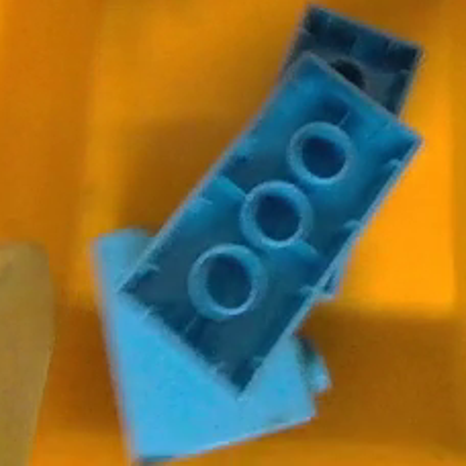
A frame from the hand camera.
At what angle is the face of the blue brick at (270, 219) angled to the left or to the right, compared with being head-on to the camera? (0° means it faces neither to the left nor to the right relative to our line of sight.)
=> 2 degrees to the right
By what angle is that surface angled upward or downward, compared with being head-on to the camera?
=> 10 degrees upward
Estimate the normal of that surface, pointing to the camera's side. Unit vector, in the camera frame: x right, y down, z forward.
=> (0.00, -0.16, -0.99)
